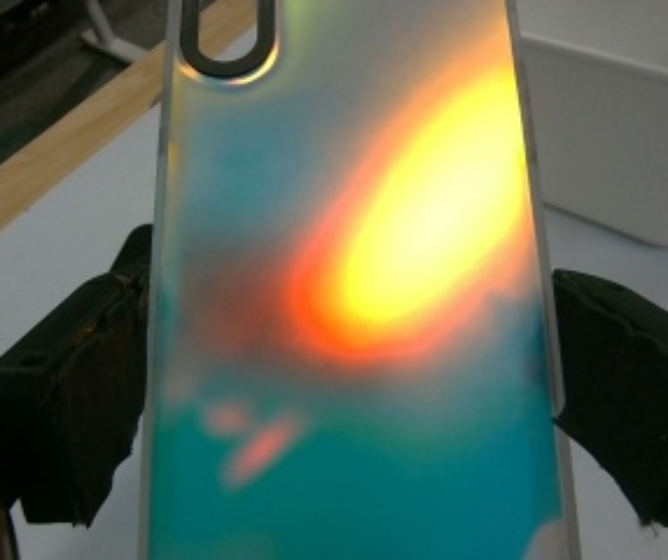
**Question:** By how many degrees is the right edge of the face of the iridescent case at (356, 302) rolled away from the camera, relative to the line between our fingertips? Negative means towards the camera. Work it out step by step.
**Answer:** Normal (right, down, forward): x=0.07, y=-0.16, z=-0.99
Line between the fingertips: x=1.00, y=0.00, z=0.06
Result: 0

